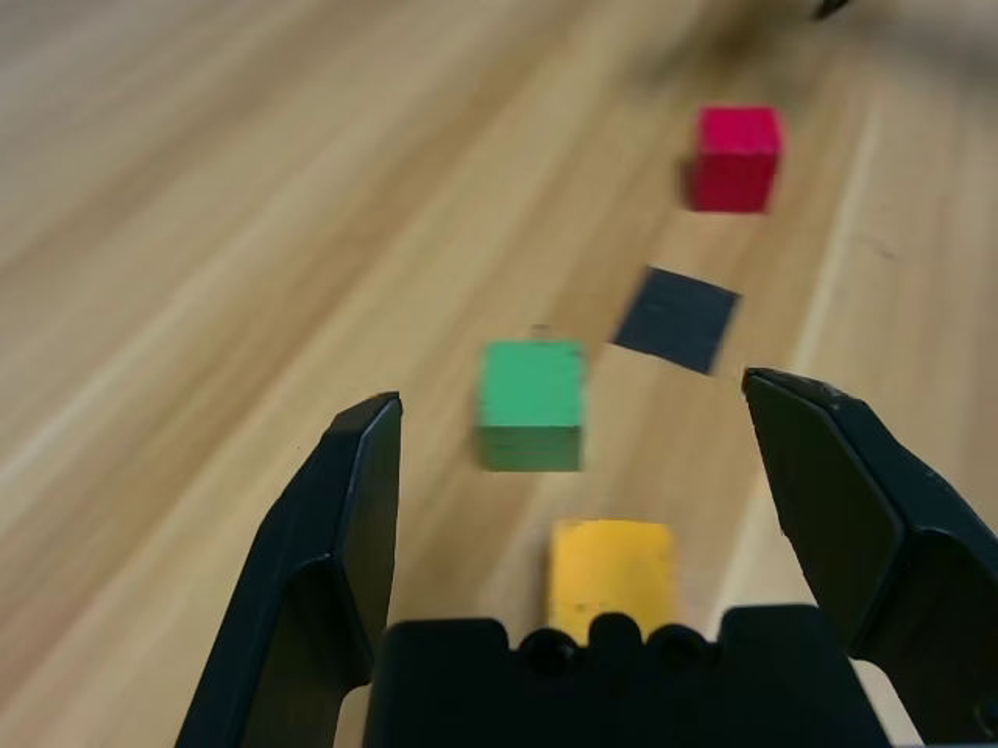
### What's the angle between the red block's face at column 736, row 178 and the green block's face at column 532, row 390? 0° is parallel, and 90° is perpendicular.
89 degrees

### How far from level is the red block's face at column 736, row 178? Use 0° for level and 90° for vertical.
87 degrees

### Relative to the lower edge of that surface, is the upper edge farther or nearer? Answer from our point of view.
Nearer

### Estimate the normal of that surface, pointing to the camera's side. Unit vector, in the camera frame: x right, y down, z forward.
[-0.16, 0.80, -0.58]

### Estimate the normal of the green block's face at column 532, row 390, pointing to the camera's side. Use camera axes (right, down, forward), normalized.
[-0.07, -0.59, -0.81]

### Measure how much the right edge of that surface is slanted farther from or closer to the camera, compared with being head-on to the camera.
Closer by 2 degrees

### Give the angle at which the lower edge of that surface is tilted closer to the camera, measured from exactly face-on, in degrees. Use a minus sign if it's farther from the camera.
34

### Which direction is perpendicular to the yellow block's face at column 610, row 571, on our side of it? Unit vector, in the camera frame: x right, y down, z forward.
[-0.10, -0.60, -0.79]

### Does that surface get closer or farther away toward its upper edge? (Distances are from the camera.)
Farther away

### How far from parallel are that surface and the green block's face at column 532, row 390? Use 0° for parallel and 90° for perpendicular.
2 degrees

